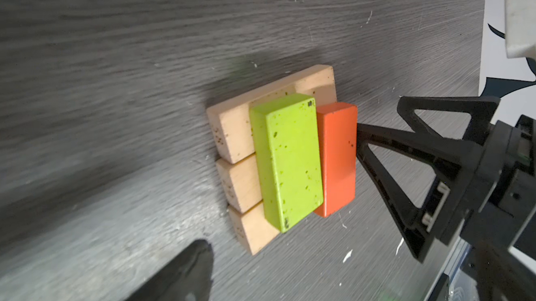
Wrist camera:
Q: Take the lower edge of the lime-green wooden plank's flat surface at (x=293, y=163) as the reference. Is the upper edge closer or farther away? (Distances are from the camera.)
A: Closer.
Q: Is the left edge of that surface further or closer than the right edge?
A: Closer.
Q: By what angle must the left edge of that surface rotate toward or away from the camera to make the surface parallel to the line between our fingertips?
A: Turn it away from the camera by 46°.
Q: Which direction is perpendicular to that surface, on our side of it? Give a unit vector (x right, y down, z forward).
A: (0.54, 0.27, -0.80)
